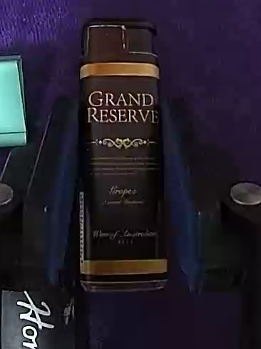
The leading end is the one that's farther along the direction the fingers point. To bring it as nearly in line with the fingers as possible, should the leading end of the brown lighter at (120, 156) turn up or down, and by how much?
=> Turn it 46 deg down
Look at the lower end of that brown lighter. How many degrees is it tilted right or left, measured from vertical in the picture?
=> 0 deg
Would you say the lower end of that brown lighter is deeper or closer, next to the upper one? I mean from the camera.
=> Closer
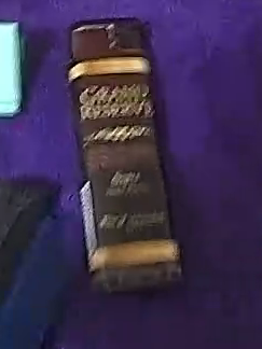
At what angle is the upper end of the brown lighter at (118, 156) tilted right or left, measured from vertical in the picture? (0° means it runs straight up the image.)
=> 8 deg left
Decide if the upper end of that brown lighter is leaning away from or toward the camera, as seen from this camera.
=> Away from the camera
